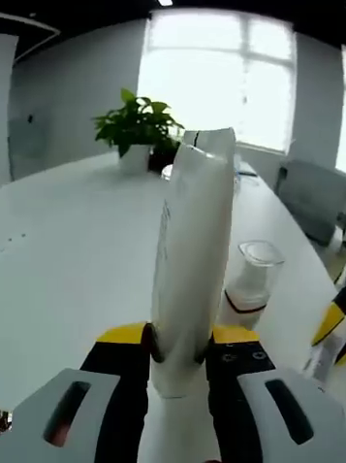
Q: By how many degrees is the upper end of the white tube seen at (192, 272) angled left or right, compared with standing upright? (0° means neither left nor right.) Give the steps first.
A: Ends: upper (208, 143); lower (169, 397)
Axis, lower to upper (right, down, forward): [0.09, -0.96, -0.27]
Up: [0.07, -0.88, -0.47]
Result: left by 1 degree
